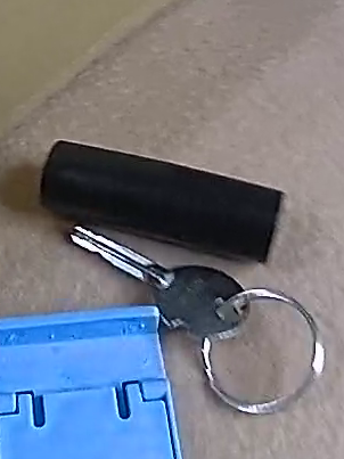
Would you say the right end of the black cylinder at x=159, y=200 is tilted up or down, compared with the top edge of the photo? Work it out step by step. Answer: Ends: right x=274, y=232; left x=42, y=171
Result: Down
